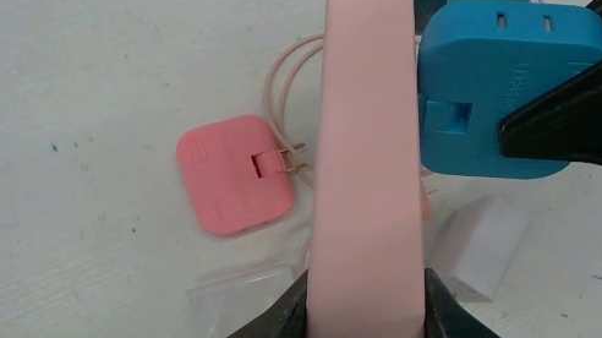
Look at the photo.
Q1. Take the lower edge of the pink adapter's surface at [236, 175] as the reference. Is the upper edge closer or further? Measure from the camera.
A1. further

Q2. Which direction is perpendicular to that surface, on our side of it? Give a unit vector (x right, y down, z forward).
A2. [0.12, -0.27, -0.96]

